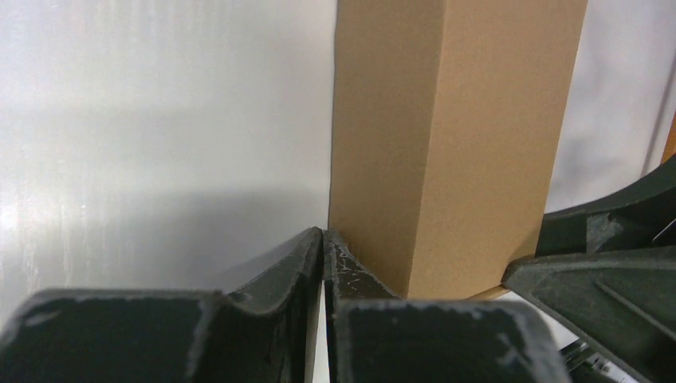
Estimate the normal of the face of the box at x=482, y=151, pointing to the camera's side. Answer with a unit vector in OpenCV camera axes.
x=0.52, y=0.22, z=-0.82
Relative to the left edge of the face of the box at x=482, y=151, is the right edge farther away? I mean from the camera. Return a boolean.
True
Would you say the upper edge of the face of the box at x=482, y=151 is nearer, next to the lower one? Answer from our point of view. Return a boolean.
True
